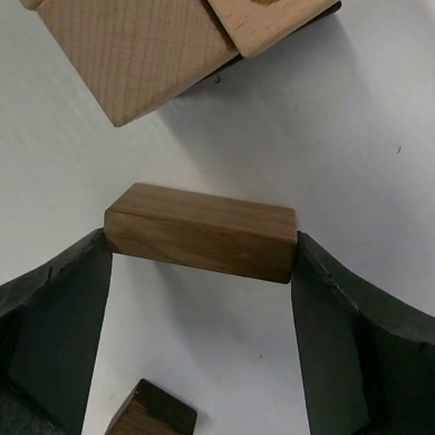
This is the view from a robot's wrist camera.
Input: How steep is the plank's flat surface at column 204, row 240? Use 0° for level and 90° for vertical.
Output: 2 deg
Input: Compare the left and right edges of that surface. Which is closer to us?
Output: the right edge
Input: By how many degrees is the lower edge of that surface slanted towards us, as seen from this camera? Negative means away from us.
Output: -26
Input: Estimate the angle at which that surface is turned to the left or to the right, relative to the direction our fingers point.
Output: to the left by 10 deg
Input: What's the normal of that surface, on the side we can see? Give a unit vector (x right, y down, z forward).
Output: x=-0.16, y=0.39, z=-0.91
